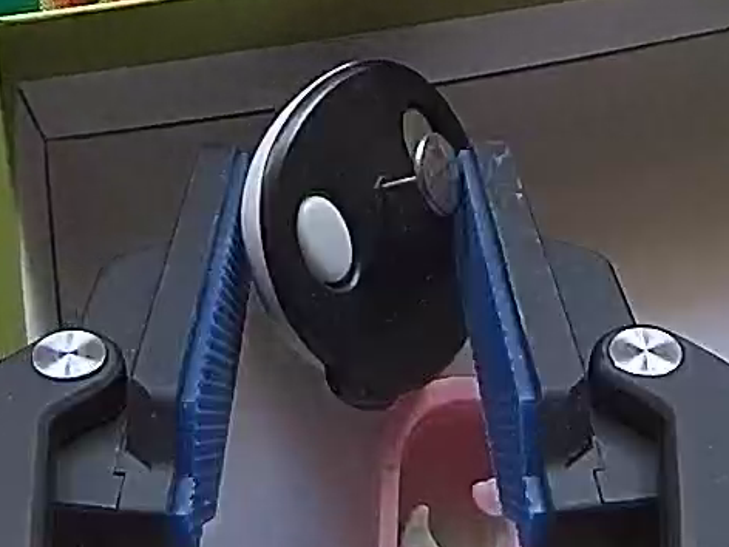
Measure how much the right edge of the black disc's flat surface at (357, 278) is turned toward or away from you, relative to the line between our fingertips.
30° away
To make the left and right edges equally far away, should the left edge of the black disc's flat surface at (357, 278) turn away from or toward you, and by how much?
turn it 32° away from me
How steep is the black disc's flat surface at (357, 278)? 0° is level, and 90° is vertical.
32°
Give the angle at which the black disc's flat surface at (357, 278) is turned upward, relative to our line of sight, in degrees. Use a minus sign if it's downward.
-2
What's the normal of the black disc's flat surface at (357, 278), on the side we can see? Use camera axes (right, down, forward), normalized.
(0.53, 0.02, -0.85)
